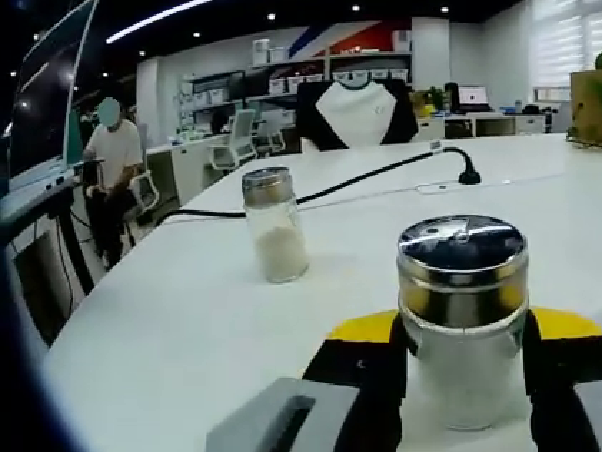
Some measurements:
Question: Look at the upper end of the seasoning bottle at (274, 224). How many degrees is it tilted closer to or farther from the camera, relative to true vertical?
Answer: 1° farther from the camera.

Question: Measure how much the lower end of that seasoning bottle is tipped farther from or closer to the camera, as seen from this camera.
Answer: 18° farther from the camera.

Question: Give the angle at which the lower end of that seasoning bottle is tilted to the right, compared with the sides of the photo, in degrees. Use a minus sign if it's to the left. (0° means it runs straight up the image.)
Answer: 12

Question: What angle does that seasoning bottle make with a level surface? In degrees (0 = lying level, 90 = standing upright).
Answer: 88°.

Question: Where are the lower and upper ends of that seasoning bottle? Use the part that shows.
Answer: (288, 280) and (264, 168)

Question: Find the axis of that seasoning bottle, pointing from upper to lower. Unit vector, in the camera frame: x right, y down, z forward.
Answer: [0.18, 0.93, 0.32]

